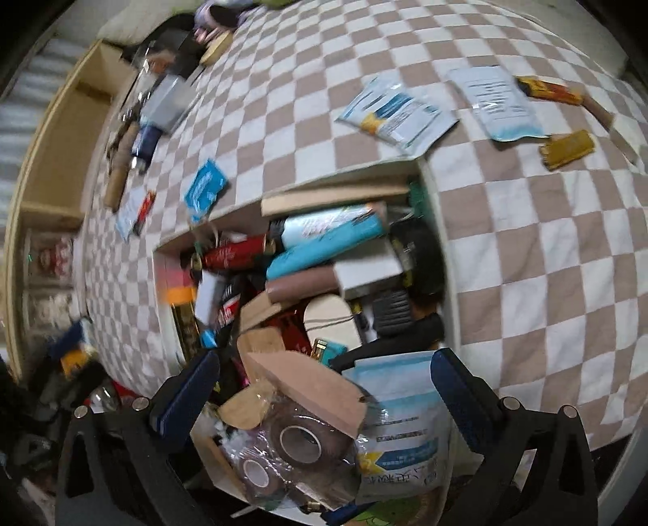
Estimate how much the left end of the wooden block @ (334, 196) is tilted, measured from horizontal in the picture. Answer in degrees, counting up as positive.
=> -7
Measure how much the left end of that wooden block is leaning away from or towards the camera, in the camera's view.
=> Away from the camera by 7°.
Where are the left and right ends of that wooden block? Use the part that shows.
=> (260, 208) and (408, 189)
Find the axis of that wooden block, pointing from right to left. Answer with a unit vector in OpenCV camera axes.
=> x=-0.98, y=0.10, z=0.18
